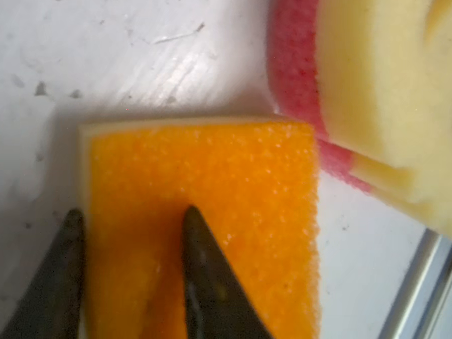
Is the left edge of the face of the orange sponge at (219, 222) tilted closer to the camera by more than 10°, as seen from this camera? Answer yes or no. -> yes
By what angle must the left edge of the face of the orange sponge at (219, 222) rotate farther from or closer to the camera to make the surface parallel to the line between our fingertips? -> turn it farther from the camera by 15°
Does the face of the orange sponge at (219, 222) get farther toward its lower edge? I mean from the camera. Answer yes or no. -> yes
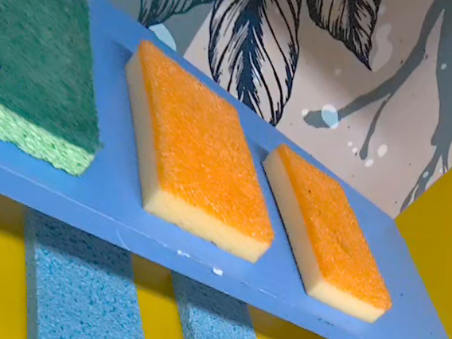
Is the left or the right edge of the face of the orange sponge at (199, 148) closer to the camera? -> the left edge
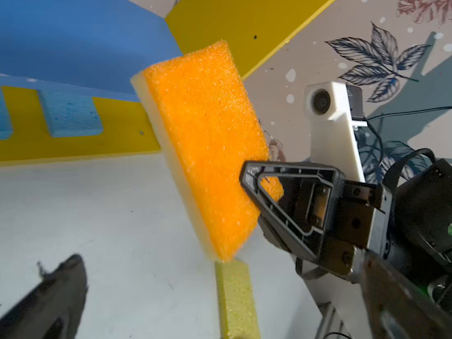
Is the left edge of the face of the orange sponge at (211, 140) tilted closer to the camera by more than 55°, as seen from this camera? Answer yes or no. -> no
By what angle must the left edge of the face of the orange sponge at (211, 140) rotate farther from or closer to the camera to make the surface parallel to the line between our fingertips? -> turn it farther from the camera by 40°
